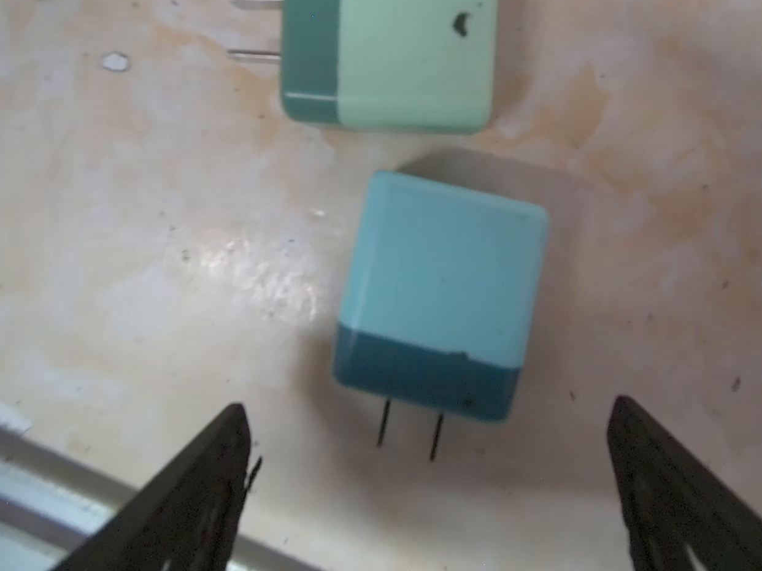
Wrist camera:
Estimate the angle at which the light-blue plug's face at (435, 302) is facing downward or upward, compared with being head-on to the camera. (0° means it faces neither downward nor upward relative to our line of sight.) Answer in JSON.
{"direction": "down", "degrees": 16}
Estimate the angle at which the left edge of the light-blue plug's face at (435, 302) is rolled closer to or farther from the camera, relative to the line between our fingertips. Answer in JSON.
{"direction": "farther", "degrees": 4}
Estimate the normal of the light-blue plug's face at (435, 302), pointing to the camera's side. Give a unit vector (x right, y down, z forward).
(-0.16, 0.24, -0.96)
